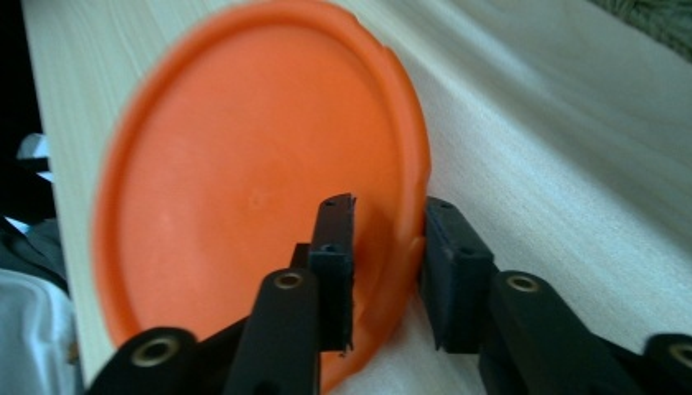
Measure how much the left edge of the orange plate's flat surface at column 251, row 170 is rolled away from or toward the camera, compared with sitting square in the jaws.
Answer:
away by 24°
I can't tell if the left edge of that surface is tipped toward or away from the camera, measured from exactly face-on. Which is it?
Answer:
away
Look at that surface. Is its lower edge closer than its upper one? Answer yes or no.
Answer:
yes
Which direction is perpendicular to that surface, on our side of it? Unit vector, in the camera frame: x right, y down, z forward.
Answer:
x=-0.41, y=-0.25, z=-0.88
